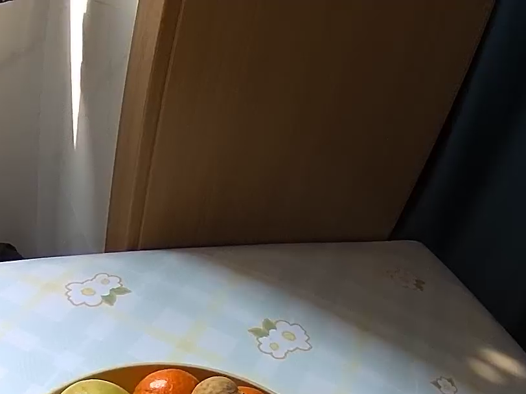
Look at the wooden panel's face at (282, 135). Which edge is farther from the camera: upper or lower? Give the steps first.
Normal (right, down, forward): [0.46, 0.48, -0.74]
Result: lower
